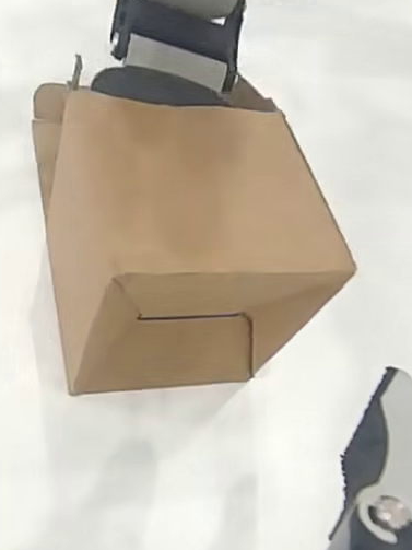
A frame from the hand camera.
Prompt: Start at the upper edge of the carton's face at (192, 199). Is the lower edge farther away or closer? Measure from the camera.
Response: Closer

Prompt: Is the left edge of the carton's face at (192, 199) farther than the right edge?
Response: No

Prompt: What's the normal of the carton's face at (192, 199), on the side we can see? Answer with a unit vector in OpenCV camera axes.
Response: [0.29, -0.62, -0.73]

